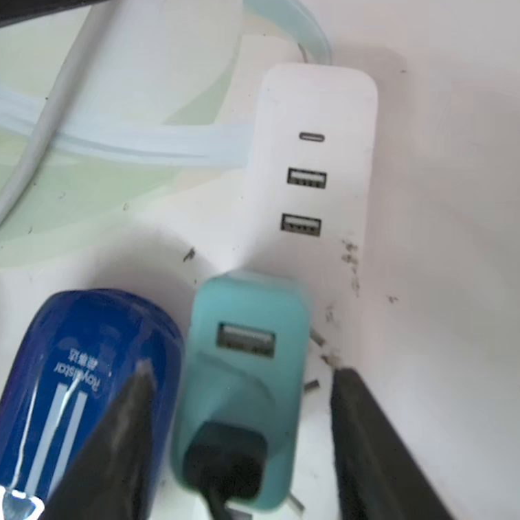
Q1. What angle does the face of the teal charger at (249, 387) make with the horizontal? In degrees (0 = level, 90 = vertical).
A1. 14°

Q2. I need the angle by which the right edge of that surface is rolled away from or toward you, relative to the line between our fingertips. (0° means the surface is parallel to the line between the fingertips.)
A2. 3° away from me

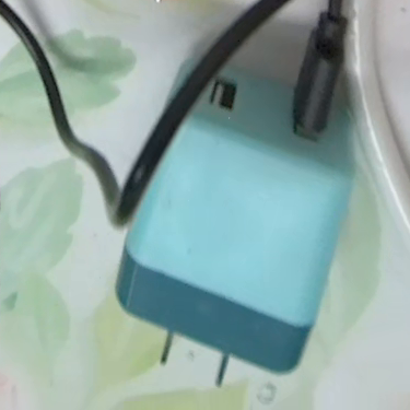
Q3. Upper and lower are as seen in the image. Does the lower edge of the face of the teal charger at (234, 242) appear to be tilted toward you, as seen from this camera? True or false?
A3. false

